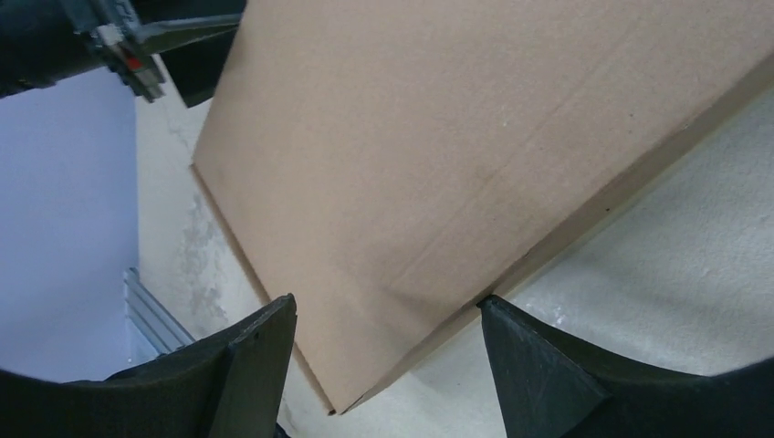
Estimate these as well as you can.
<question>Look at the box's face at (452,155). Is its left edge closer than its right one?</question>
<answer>No</answer>
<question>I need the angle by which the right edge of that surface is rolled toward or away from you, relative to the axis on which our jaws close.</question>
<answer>Toward me by 39 degrees</answer>
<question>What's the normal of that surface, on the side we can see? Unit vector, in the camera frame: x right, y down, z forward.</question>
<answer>(-0.64, 0.11, -0.76)</answer>
